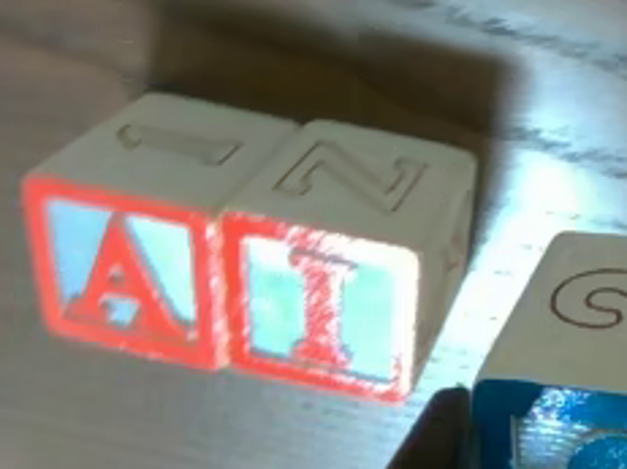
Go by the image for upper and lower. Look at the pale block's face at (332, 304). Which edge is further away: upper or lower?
The lower edge
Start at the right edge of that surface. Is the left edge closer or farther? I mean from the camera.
Farther
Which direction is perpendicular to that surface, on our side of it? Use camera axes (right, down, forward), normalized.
x=-0.39, y=0.52, z=-0.76
